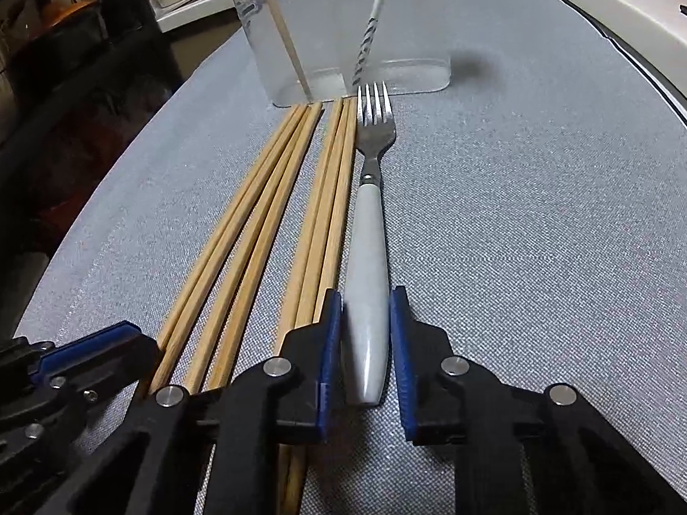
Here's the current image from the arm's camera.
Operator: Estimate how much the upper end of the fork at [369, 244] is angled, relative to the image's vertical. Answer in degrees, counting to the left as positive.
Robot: -2
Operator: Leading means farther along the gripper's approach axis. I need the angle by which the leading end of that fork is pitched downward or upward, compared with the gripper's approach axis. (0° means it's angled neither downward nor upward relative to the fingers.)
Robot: Upward by 30 degrees.
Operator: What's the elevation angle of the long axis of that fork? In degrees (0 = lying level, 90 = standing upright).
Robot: 3 degrees.
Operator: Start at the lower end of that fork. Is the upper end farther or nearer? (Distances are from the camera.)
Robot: Farther.
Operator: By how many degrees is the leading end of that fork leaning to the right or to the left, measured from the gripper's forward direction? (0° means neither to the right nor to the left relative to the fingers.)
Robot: To the right by 3 degrees.
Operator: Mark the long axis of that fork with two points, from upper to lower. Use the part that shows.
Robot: [375, 83] and [362, 405]
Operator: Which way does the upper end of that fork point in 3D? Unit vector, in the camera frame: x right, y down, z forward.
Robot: [0.08, -0.78, 0.62]
